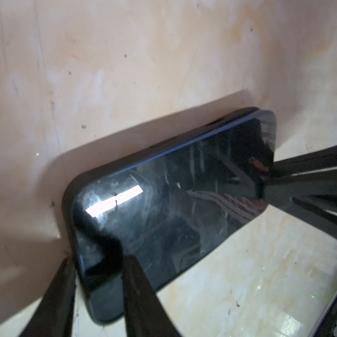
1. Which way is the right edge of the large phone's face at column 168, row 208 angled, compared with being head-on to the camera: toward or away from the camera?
Away from the camera.
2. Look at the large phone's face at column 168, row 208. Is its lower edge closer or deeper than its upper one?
Deeper.
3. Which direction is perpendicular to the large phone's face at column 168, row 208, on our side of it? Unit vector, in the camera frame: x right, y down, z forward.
[0.69, 0.23, -0.69]
